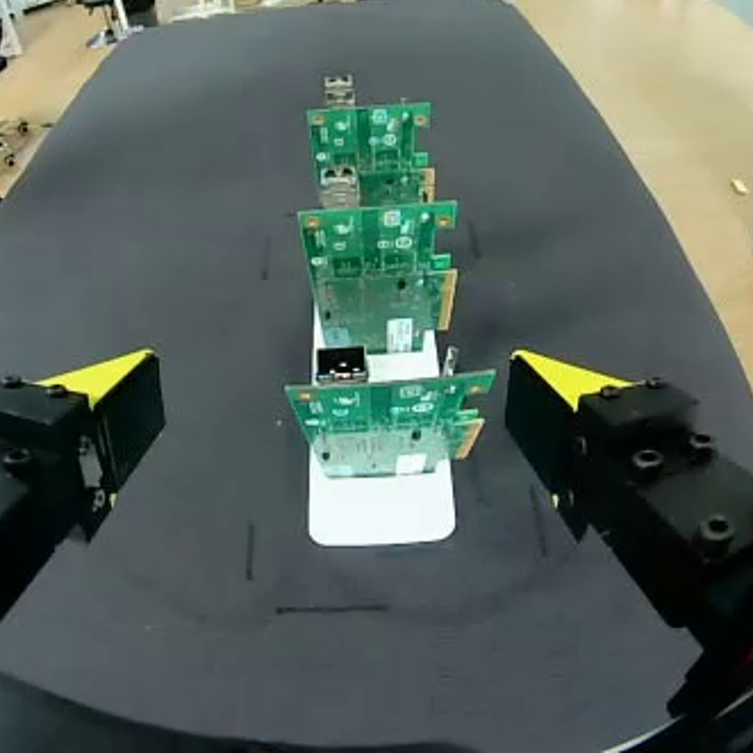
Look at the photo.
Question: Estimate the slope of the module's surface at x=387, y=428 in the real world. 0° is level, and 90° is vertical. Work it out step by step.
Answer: Normal (right, down, forward): x=0.04, y=0.90, z=-0.44
Up: x=-0.04, y=-0.44, z=-0.90
Result: 90 deg.

